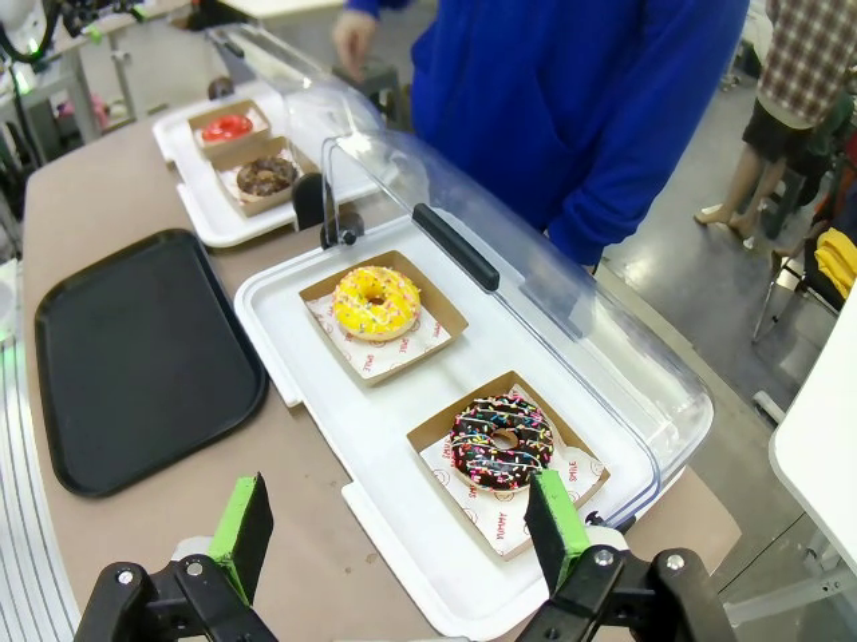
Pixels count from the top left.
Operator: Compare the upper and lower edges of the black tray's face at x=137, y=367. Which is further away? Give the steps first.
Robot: Normal (right, down, forward): (0.05, -0.63, -0.77)
Result: upper
